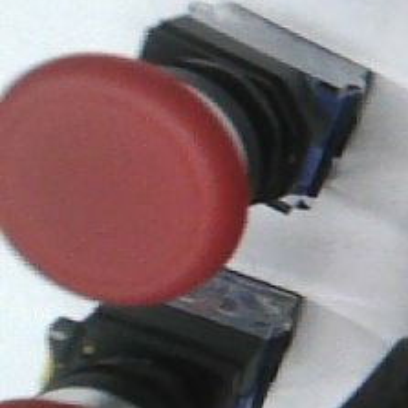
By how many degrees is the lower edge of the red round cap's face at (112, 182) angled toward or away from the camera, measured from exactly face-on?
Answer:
20 degrees away from the camera.
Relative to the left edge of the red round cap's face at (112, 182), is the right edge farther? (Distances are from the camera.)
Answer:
No.
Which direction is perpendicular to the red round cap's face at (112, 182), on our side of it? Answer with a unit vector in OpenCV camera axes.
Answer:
x=-0.41, y=0.33, z=-0.85
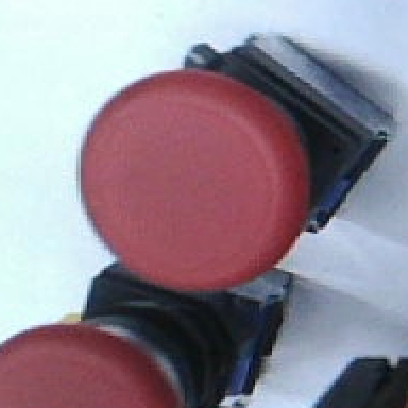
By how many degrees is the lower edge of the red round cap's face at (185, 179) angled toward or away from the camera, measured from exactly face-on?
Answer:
12 degrees away from the camera.
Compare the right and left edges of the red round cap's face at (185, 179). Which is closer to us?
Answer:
The right edge.
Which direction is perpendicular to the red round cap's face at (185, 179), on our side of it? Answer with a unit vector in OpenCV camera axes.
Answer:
x=-0.34, y=0.22, z=-0.92
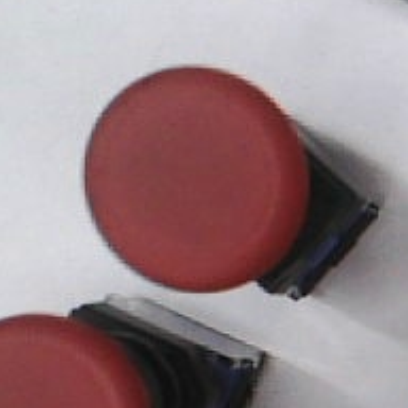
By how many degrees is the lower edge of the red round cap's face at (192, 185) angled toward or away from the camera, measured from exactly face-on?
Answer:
6 degrees toward the camera.
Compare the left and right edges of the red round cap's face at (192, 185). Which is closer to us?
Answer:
The right edge.
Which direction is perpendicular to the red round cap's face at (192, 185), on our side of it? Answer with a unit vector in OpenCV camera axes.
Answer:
x=-0.30, y=-0.09, z=-0.95
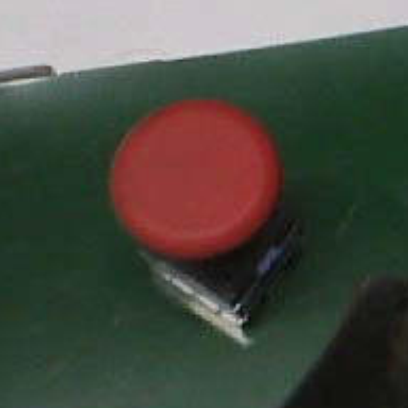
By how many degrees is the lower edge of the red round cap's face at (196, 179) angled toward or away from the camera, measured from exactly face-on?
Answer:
17 degrees toward the camera.
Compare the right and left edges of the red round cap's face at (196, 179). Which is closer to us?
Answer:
The right edge.
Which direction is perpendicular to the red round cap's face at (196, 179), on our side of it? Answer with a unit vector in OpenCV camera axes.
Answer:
x=-0.13, y=-0.27, z=-0.95
